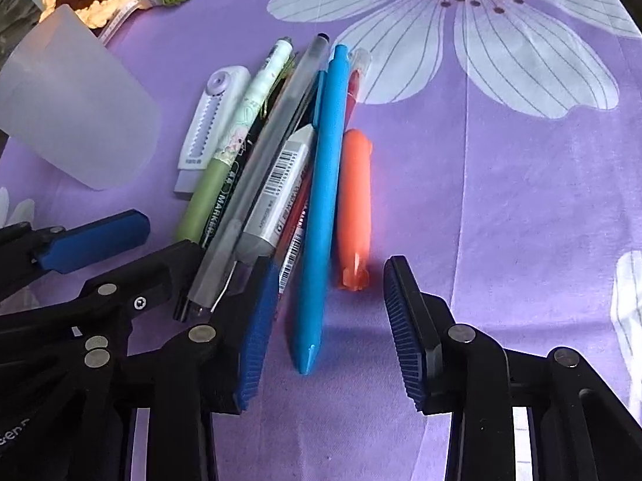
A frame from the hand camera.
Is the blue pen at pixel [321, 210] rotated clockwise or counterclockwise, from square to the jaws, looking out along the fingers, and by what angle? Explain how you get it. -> Ends: upper [340, 44]; lower [303, 374]
Axis, lower to upper (right, down, forward): x=0.11, y=-0.98, z=0.14
Fingers: x=0.02, y=-0.43, z=0.90
Result: 7 degrees clockwise.
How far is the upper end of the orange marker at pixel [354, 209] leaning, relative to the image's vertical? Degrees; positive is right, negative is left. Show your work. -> Ends: upper [356, 129]; lower [352, 290]
Result: 2
